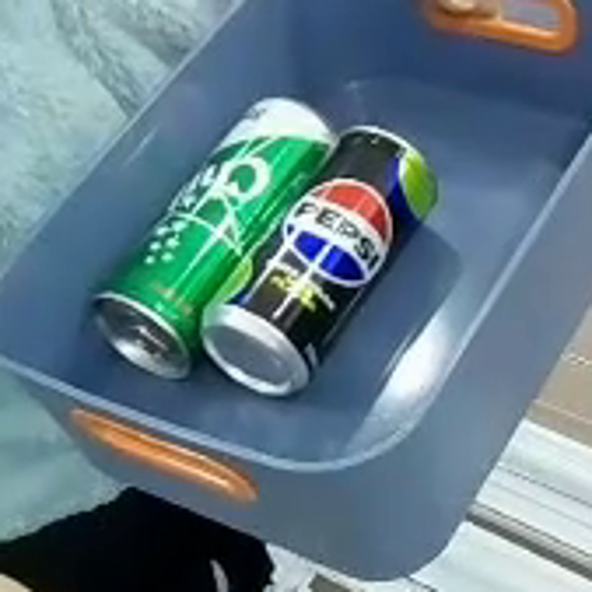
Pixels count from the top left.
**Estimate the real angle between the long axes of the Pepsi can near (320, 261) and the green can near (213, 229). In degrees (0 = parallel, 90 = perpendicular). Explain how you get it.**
Ends: lower (231, 377); upper (410, 146)
Axis, upper to lower (right, down, forward): (-0.55, 0.72, -0.42)
Other ends: upper (307, 106); lower (121, 355)
Other axis, lower to upper: (0.52, -0.75, 0.41)
Result: 2°

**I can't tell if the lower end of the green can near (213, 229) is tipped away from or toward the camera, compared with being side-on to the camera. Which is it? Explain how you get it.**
Ends: lower (121, 355); upper (307, 106)
Axis, upper to lower (right, down, forward): (-0.52, 0.75, -0.41)
Result: Toward the camera

